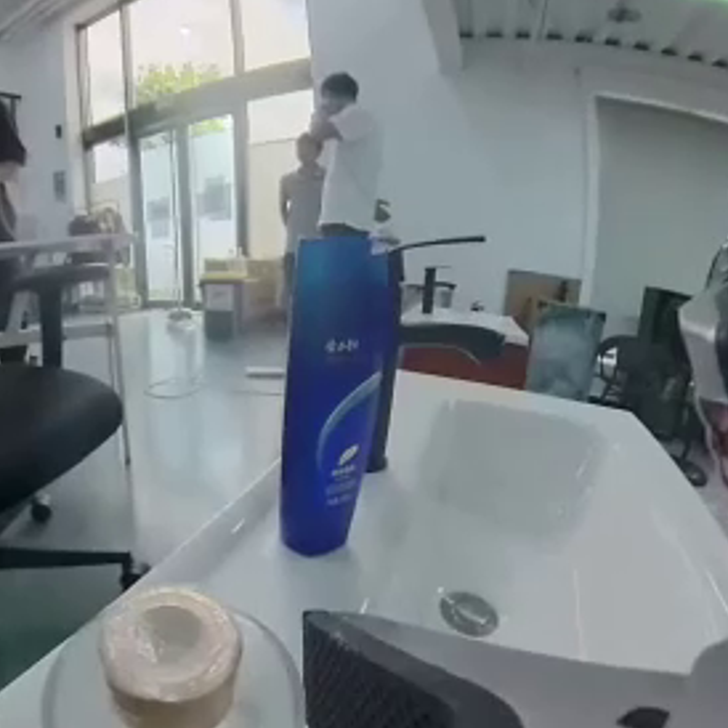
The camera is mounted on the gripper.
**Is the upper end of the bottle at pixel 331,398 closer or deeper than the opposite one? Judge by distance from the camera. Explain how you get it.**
Ends: upper 349,237; lower 303,553
Axis, lower to upper (right, down, forward): (0.14, -0.97, -0.22)
Result: Closer

